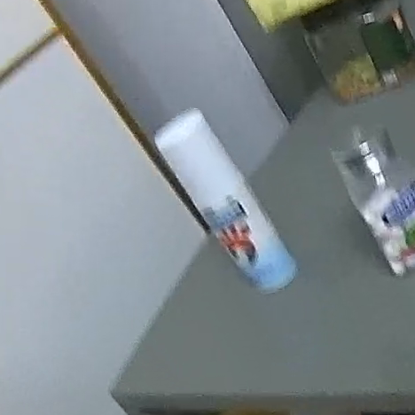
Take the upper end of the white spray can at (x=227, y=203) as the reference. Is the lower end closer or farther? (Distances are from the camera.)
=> Farther.
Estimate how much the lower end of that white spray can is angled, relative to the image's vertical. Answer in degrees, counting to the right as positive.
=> 33
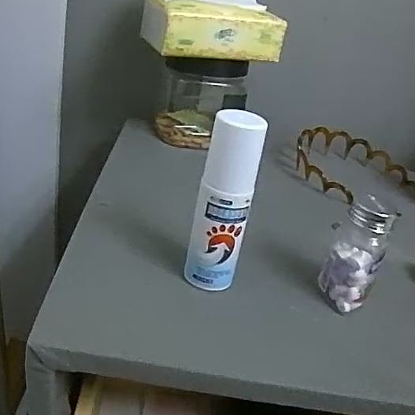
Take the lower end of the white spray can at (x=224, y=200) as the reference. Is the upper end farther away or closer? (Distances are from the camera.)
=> Closer.
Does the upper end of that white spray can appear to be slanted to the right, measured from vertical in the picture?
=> Yes.
